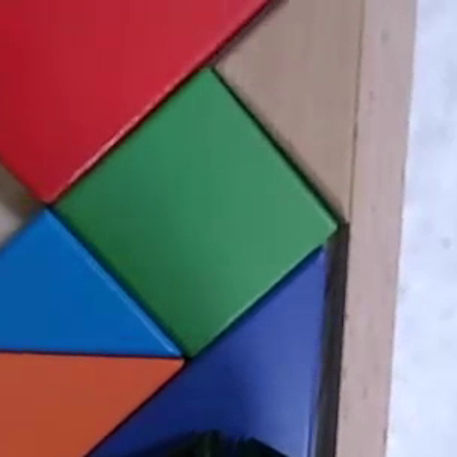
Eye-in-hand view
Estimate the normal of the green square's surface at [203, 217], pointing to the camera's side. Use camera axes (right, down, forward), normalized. [0.06, 0.00, -1.00]
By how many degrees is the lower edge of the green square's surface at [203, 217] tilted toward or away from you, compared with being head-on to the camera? Toward me by 1 degree.
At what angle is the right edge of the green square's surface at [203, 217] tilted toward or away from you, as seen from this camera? Away from me by 1 degree.
